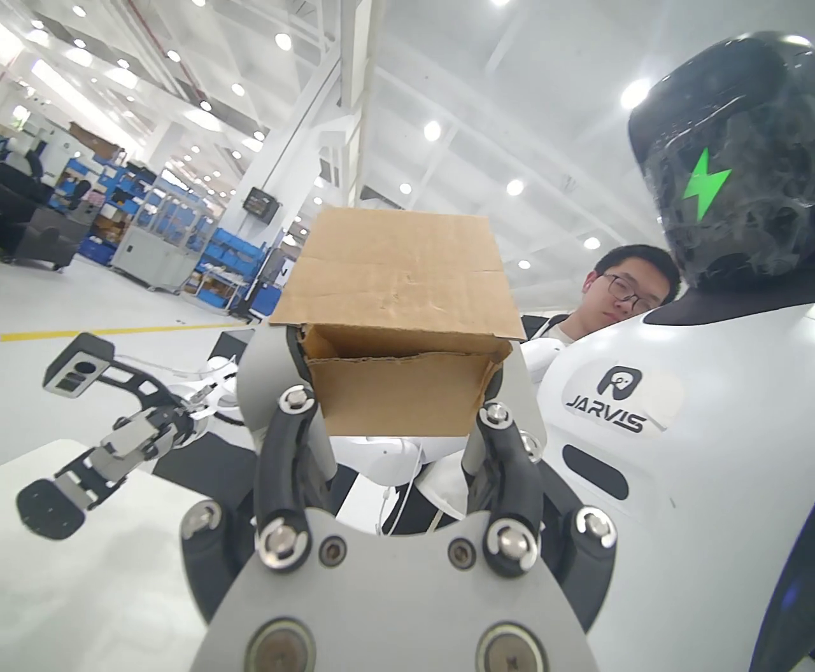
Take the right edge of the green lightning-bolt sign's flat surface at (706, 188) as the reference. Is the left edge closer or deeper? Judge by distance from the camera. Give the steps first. Normal (right, down, forward): [-0.93, 0.32, -0.18]
Result: Deeper
